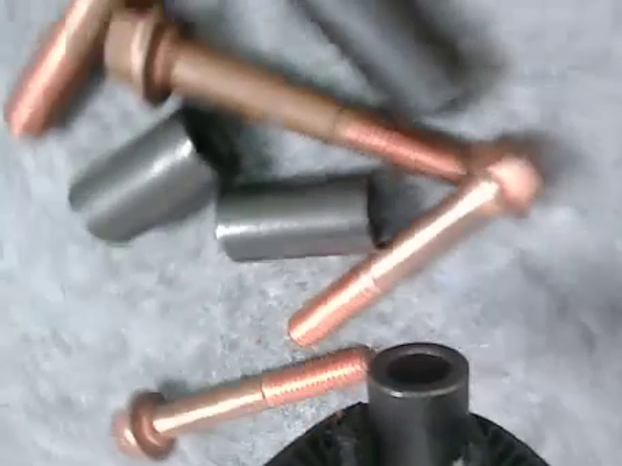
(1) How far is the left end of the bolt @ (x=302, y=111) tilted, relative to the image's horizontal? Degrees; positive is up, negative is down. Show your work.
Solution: Ends: left (x=106, y=39); right (x=467, y=171)
Result: 20
